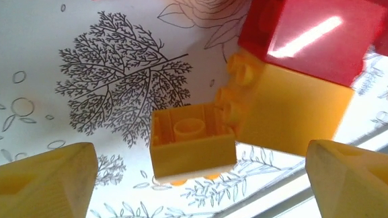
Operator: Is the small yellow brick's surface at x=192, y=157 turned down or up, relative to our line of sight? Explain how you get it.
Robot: Normal (right, down, forward): (0.09, 0.34, -0.94)
Result: Down
